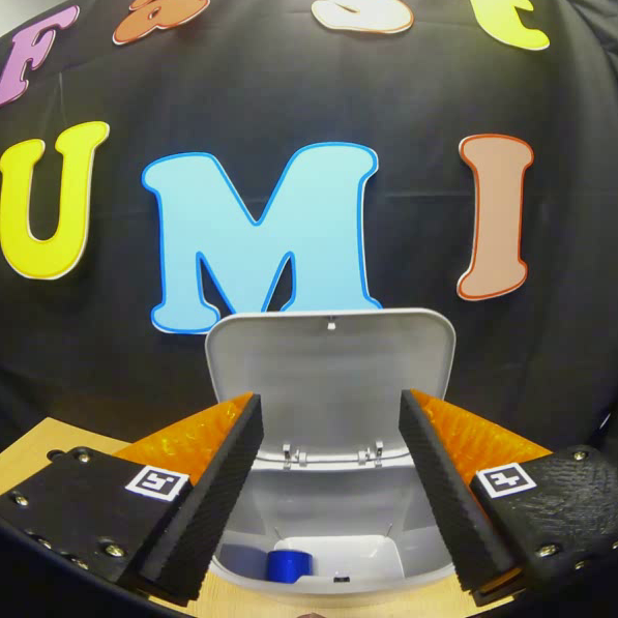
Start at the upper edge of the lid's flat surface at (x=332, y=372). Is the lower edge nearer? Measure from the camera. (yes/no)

No

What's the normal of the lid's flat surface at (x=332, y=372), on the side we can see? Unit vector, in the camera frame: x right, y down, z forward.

x=-0.01, y=0.45, z=-0.89

